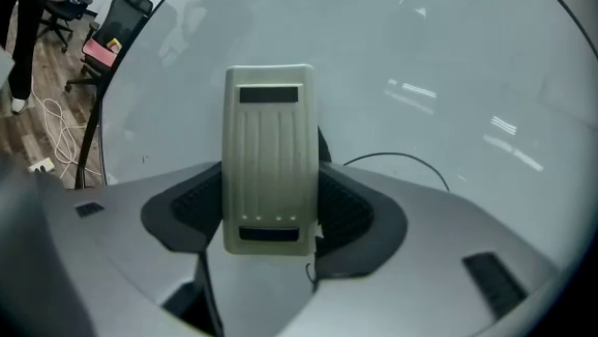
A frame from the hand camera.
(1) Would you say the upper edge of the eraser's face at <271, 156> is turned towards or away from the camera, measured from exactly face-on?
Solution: towards
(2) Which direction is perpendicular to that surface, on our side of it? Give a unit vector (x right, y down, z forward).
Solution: [0.11, 0.27, -0.96]
